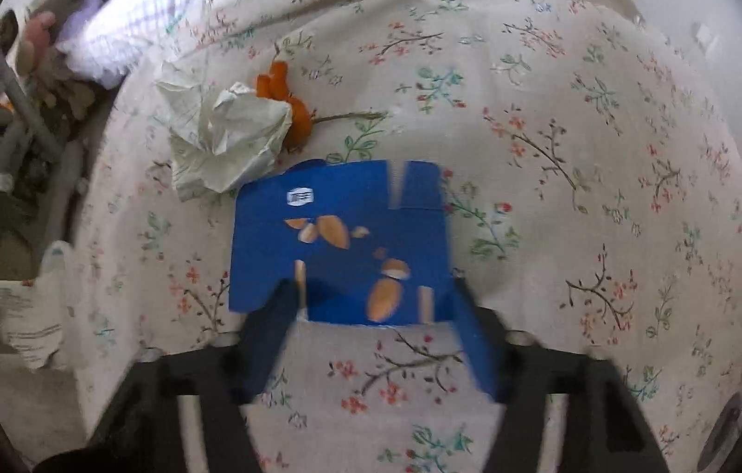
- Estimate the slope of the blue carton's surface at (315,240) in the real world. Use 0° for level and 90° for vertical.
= 6 degrees
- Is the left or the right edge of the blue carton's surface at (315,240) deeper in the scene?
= Left
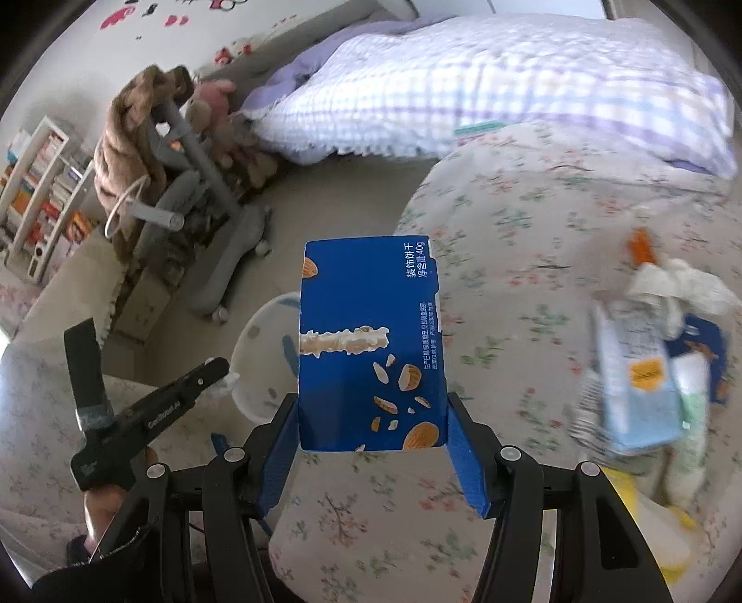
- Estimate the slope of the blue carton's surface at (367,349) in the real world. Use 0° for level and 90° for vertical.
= 28 degrees
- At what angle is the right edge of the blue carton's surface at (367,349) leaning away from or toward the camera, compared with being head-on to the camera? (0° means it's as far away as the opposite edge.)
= 3 degrees toward
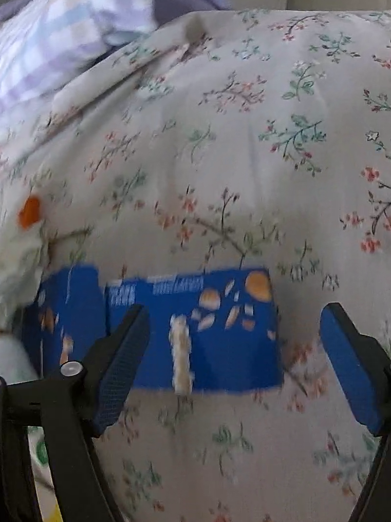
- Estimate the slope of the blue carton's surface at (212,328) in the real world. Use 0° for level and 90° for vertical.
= 4 degrees
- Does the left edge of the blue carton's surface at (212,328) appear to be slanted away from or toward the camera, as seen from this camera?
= Away
